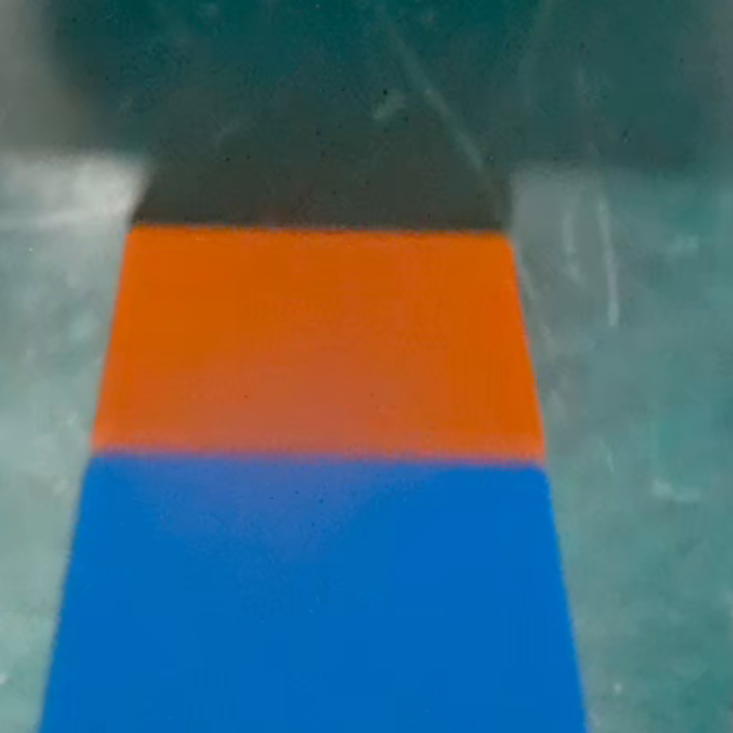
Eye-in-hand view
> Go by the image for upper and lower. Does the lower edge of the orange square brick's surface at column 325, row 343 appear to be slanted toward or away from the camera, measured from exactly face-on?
toward
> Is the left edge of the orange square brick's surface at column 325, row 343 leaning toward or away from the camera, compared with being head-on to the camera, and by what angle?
toward by 4°
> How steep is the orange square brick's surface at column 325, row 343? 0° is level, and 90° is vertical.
88°
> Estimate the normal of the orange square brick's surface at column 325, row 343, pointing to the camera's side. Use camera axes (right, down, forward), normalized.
x=0.08, y=-0.63, z=-0.77
